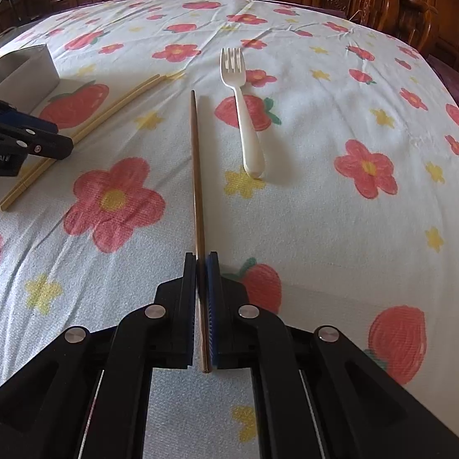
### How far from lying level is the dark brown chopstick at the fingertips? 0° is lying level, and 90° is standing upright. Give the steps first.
Ends: upper (192, 90); lower (206, 372)
Axis, lower to upper (right, down, forward): x=-0.10, y=-0.88, z=0.47
Up: x=0.05, y=-0.45, z=-0.89
Result: 2°.

